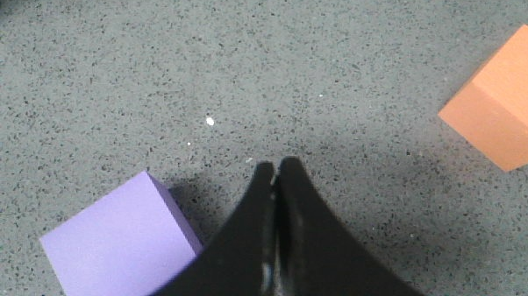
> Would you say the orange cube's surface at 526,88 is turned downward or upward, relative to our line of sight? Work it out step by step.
Normal (right, down, forward): (-0.02, -0.26, -0.96)
Result: Up.
